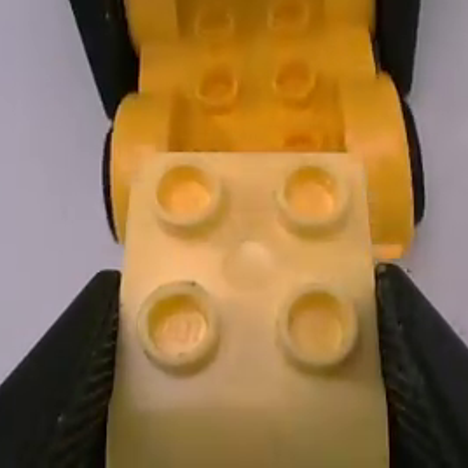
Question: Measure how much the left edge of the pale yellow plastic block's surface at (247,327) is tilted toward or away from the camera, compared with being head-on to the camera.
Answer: 0°

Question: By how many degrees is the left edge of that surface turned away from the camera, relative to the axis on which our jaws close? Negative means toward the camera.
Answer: -1

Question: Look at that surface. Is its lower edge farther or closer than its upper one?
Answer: Closer

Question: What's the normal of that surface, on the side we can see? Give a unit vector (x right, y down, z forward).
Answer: (-0.01, -0.32, -0.95)

